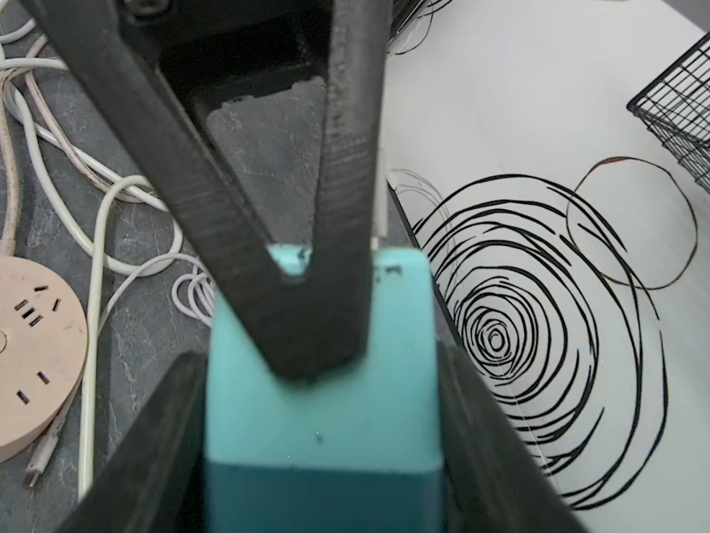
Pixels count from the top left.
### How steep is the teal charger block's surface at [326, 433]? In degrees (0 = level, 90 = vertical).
49 degrees

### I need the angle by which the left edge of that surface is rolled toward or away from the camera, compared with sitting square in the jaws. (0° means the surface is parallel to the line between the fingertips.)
Away by 3 degrees

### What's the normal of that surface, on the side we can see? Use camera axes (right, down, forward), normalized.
(0.04, -0.02, -1.00)

